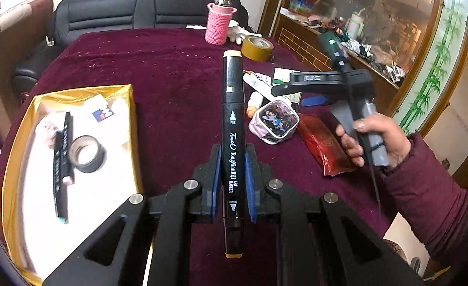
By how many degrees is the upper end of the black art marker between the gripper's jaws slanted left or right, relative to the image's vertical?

0°

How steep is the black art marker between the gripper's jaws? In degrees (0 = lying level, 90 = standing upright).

38°

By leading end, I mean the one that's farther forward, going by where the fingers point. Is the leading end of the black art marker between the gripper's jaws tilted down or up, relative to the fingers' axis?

up

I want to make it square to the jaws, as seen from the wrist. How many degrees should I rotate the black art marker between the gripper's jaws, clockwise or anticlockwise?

turn it 1° clockwise

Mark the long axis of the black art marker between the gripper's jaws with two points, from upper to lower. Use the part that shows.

(232,50) and (234,258)

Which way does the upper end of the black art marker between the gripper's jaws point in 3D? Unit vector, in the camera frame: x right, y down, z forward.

(-0.01, -1.00, 0.02)

